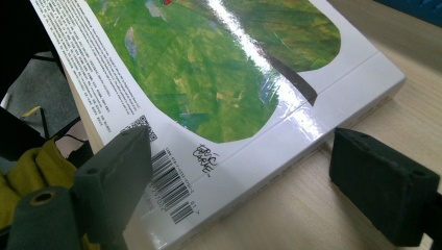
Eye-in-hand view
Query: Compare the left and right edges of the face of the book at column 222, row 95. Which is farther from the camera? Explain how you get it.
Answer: Normal (right, down, forward): x=-0.16, y=-0.33, z=-0.93
Result: left
